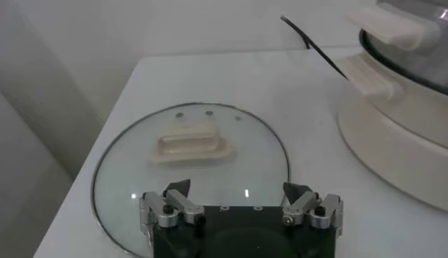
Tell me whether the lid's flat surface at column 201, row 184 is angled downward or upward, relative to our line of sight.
Upward
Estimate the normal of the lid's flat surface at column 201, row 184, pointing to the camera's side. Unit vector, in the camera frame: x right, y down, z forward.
[-0.03, -0.72, -0.70]
